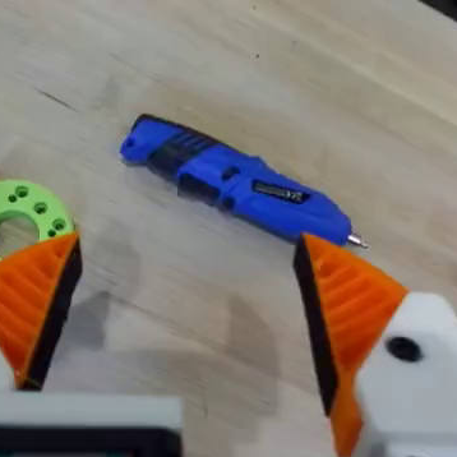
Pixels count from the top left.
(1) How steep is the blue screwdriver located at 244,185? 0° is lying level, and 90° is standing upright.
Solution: 3°.
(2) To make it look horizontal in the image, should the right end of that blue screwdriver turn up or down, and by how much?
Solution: Turn it 26° up.
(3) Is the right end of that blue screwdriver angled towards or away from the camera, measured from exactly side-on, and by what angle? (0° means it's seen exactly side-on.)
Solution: 8° away.
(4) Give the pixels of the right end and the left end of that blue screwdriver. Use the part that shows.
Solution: 368,244 and 128,130
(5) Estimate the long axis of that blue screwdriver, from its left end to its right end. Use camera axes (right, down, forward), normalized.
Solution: [0.89, 0.43, 0.14]
